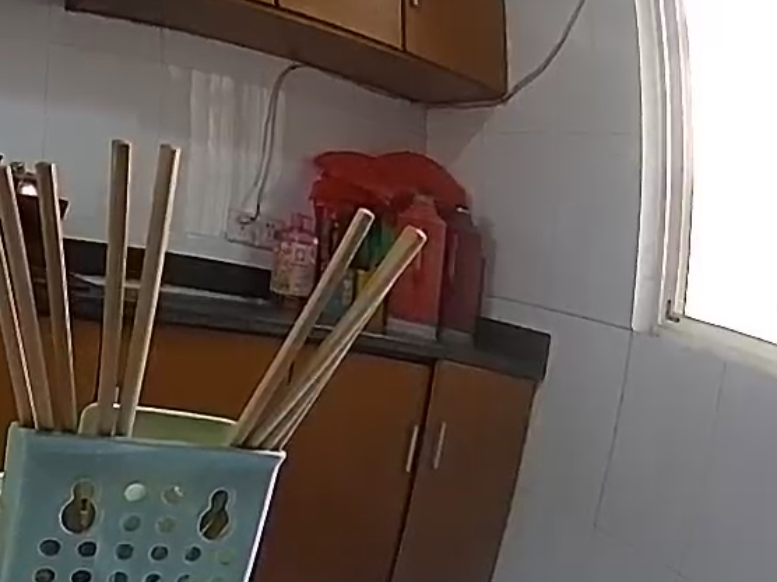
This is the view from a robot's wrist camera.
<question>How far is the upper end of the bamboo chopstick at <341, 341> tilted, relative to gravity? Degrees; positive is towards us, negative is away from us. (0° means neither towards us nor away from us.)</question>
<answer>7</answer>
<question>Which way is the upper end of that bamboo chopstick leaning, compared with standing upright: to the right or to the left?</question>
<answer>Right.</answer>
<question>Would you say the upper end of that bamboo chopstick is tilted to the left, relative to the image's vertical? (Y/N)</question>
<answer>N</answer>
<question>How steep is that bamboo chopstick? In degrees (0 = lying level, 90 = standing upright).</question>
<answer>63 degrees.</answer>
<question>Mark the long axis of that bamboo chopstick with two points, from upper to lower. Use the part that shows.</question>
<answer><417, 228> and <260, 452></answer>
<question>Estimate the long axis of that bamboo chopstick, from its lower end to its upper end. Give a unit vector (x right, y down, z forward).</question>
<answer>x=0.59, y=-0.80, z=-0.06</answer>
